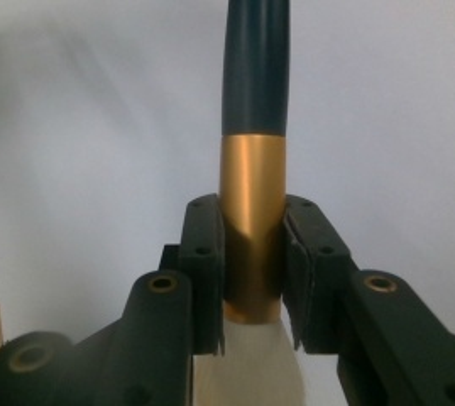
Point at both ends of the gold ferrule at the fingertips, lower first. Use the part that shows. (254, 324) and (251, 134)
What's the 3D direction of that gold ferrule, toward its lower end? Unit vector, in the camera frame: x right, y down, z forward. [0.03, 0.95, 0.30]
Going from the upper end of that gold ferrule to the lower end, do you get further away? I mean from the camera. Yes
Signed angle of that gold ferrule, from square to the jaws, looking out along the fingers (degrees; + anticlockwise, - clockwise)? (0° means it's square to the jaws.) 3
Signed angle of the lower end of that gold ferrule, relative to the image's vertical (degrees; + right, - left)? 1
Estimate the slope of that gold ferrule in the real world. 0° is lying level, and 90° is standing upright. 49 degrees
